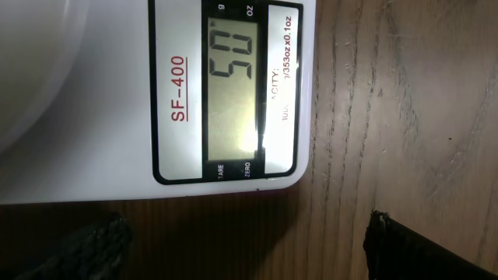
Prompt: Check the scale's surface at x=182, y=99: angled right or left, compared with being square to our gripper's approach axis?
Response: Right

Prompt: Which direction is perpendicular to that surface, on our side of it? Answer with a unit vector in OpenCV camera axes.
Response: x=0.27, y=0.13, z=-0.95

